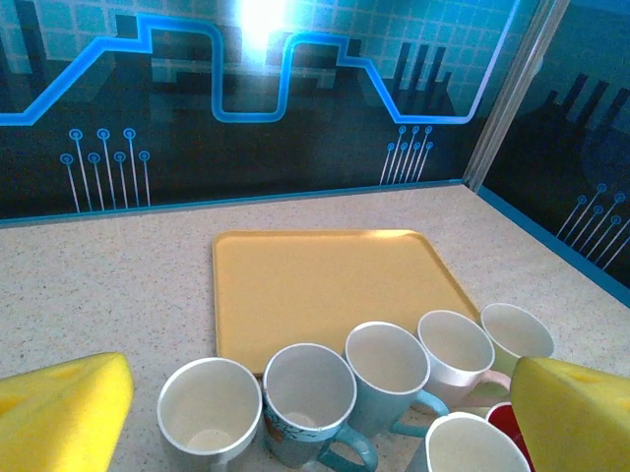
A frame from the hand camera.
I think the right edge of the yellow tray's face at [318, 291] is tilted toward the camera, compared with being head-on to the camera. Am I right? no
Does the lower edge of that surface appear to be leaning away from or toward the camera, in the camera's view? toward
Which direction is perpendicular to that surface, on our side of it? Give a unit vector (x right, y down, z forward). [0.17, -0.79, -0.59]
